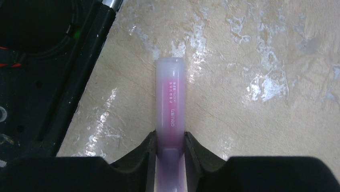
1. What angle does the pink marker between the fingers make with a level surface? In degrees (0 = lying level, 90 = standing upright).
2 degrees
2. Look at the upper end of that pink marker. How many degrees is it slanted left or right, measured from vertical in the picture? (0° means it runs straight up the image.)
1 degree right
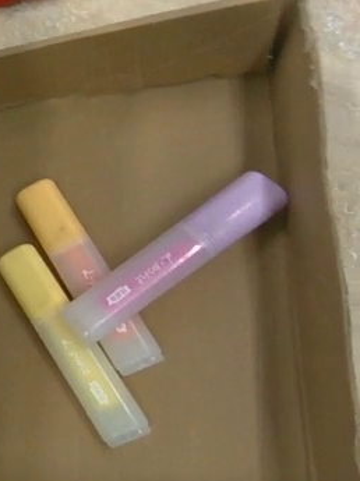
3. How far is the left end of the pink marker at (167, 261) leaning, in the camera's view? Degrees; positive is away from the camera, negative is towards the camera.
-14
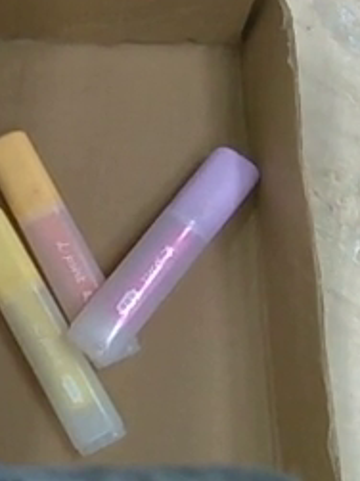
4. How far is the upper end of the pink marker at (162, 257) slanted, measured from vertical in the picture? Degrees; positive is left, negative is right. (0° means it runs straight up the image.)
-38
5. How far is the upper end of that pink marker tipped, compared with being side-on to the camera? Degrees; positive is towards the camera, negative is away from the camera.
-14
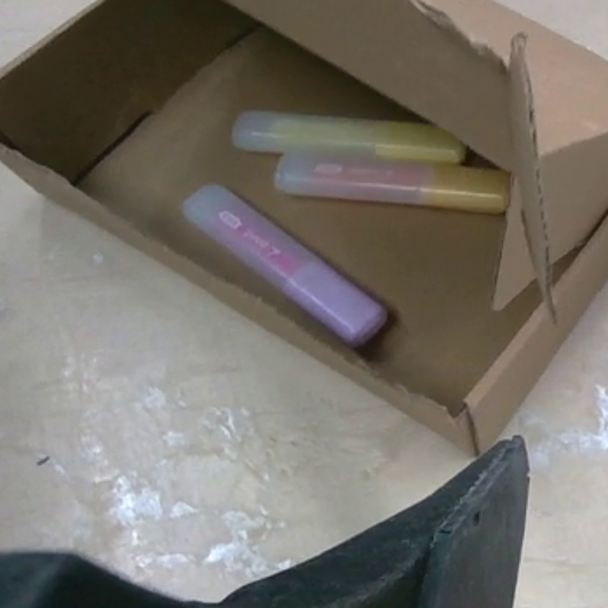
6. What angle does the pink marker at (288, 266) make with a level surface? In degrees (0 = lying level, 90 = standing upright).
2 degrees
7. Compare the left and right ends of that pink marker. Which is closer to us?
the right end
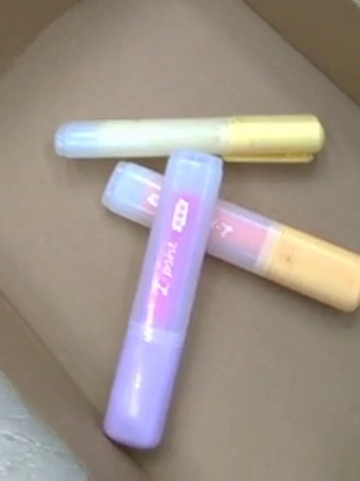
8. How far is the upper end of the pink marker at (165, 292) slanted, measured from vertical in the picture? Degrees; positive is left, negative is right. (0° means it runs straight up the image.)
-13
